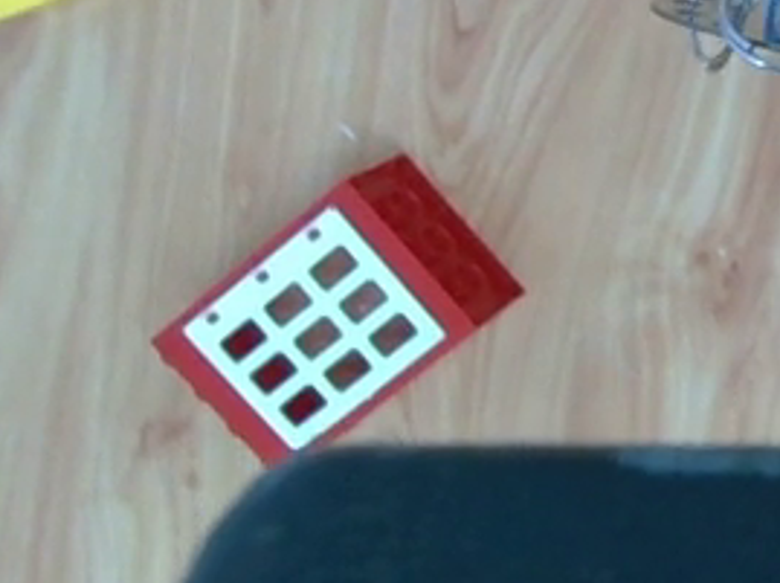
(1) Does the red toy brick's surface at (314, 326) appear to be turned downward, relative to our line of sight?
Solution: Yes.
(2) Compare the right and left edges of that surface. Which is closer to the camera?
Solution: Right.
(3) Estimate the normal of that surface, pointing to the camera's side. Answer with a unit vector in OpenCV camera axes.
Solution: [-0.53, 0.36, -0.77]
